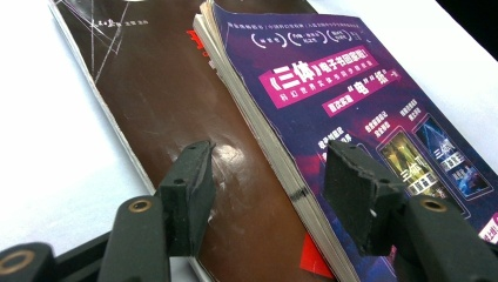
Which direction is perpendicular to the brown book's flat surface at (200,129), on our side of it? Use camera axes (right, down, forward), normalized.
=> [0.37, -0.47, -0.80]
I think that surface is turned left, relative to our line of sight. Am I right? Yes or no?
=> no
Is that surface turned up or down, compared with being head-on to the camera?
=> up
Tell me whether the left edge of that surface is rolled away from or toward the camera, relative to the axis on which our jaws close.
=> toward the camera
